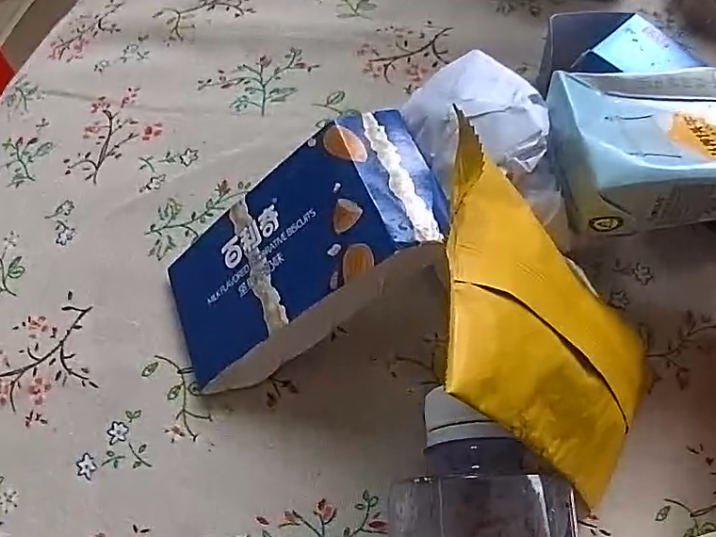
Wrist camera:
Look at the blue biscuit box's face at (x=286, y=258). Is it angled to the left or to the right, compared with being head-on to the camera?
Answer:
To the left
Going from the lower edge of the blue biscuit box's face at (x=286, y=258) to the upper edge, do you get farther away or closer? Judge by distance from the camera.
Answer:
Farther away
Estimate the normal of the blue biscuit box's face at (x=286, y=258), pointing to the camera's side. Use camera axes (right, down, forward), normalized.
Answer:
(-0.58, -0.17, -0.79)
